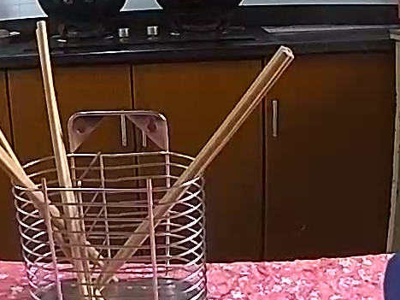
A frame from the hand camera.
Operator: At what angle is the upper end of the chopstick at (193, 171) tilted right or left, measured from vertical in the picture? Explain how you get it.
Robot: Ends: upper (290, 50); lower (93, 290)
Result: 39 deg right
